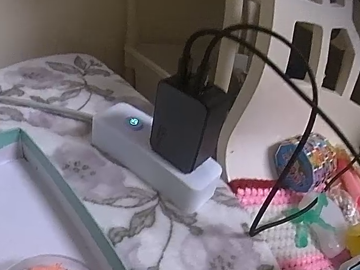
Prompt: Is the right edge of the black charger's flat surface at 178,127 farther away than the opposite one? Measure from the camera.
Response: Nope.

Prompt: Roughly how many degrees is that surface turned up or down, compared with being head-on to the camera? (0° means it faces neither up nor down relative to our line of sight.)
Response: Down by 27 deg.

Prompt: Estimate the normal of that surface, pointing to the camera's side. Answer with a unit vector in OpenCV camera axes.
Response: x=-0.50, y=0.40, z=-0.76

